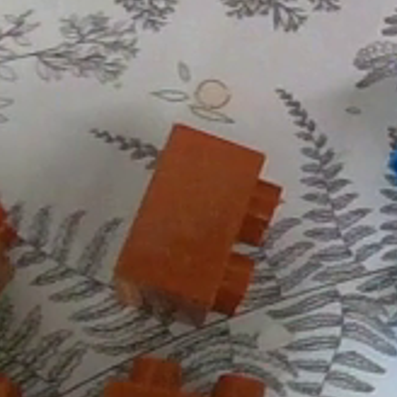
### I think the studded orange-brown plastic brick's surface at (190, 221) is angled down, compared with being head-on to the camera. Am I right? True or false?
false

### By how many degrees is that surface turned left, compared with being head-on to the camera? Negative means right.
-2

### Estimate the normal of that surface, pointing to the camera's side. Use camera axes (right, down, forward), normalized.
(0.04, -0.29, -0.96)

